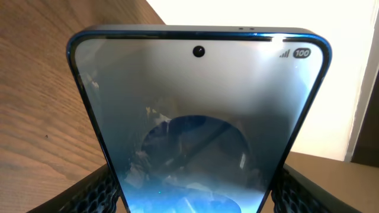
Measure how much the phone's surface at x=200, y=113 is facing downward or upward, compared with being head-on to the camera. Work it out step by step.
Normal (right, down, forward): [-0.04, 0.53, -0.85]
Result: Downward by 34 degrees

